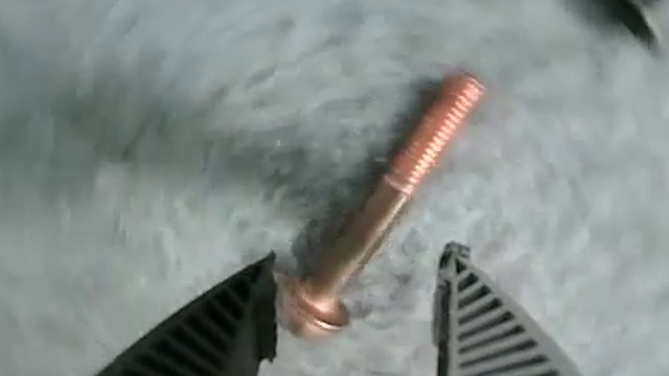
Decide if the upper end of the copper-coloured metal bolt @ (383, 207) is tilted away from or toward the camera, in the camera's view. toward
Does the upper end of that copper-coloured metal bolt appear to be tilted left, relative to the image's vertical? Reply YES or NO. NO
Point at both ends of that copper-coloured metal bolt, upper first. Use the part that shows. (473, 77) and (295, 334)
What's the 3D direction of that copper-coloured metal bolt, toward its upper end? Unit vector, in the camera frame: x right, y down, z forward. x=0.52, y=-0.80, z=-0.31
